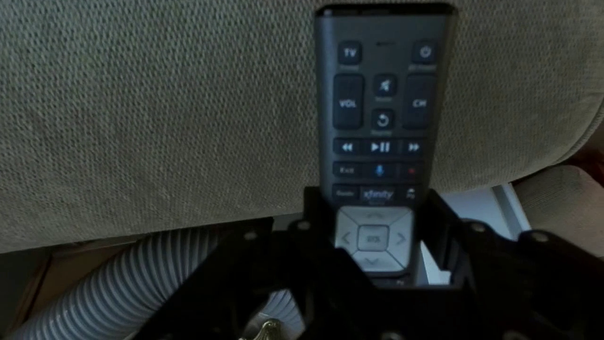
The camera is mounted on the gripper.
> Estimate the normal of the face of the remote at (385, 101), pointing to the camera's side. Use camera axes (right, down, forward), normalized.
[-0.05, 0.46, -0.88]
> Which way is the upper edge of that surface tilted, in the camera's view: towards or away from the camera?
Towards the camera
